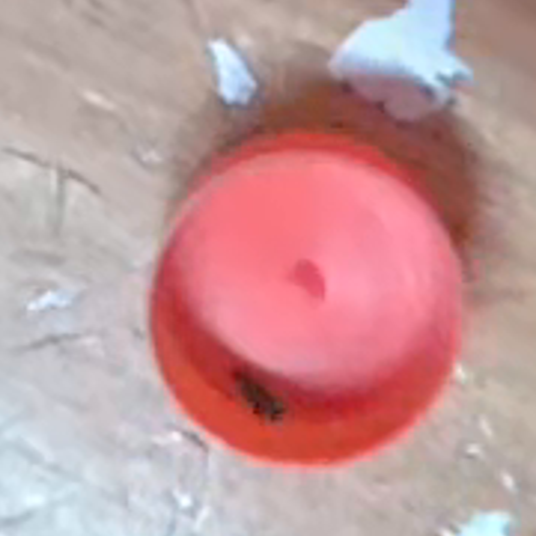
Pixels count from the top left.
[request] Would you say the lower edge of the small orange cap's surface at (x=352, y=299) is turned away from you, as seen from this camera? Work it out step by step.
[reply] Normal (right, down, forward): (-0.04, 0.37, -0.93)
Result: Yes
